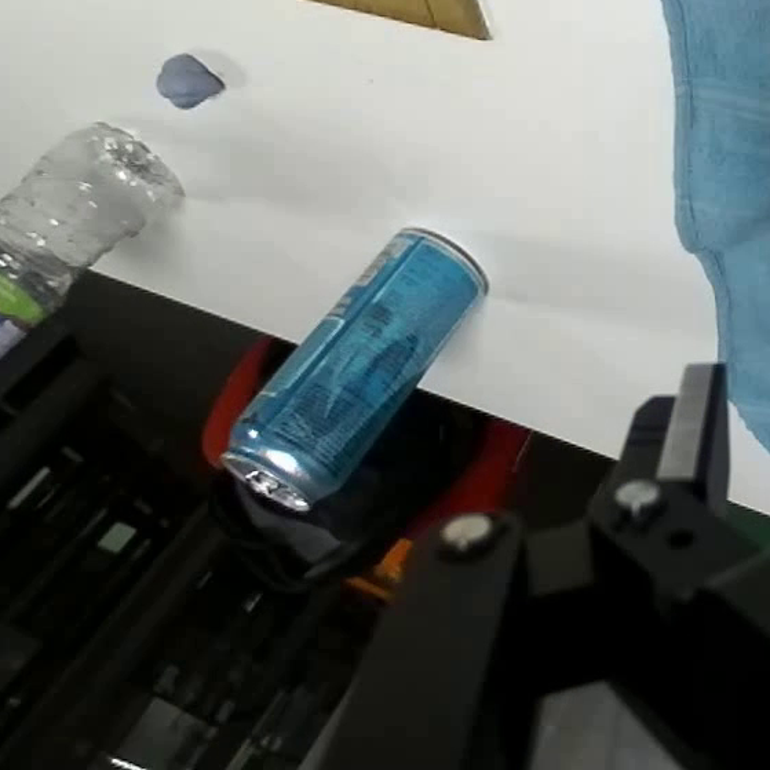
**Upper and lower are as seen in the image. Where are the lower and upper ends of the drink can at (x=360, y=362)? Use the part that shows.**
(x=258, y=493) and (x=452, y=243)

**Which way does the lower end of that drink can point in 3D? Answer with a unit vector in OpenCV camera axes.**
(-0.54, 0.79, -0.28)

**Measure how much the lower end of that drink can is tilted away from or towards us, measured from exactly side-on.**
17 degrees towards.

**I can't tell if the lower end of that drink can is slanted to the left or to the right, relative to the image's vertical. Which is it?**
Left.

